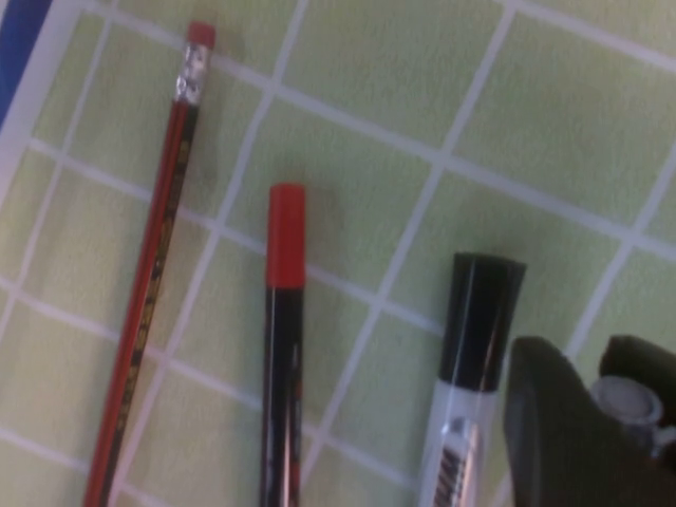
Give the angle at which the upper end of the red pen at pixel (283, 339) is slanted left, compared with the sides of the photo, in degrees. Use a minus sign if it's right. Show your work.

Ends: upper (287, 184); lower (279, 506)
Result: -1

